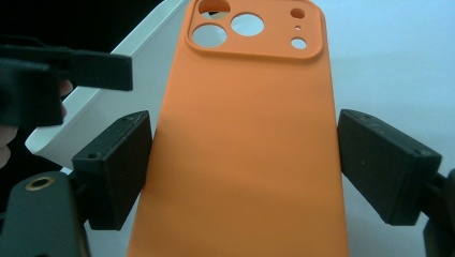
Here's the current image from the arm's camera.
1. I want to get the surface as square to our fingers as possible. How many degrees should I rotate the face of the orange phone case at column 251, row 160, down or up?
Turn it 33° down
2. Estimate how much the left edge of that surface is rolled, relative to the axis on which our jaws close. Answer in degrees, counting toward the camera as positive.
0
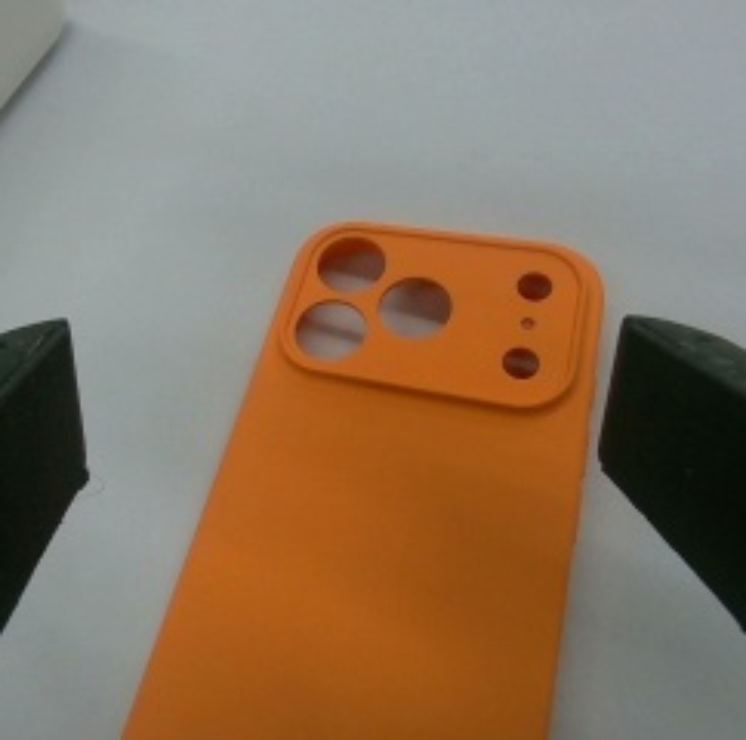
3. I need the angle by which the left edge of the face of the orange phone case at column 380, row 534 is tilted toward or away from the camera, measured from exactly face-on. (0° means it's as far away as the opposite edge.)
4° away from the camera
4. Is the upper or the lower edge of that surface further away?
The upper edge
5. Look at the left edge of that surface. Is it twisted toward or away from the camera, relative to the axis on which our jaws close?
Away from the camera
